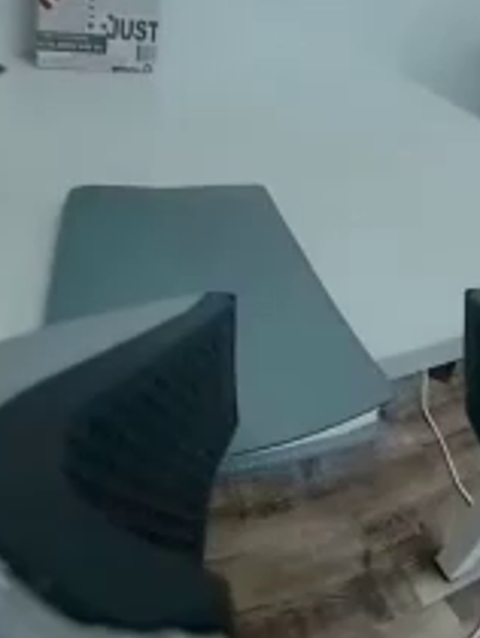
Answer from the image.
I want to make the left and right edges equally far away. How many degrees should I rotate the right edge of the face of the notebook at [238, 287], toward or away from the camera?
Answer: Turn it toward the camera by 6 deg
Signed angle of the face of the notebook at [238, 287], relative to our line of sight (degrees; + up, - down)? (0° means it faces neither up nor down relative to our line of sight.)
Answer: 49
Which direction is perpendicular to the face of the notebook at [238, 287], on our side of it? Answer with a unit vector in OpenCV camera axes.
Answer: (0.07, -0.71, -0.70)
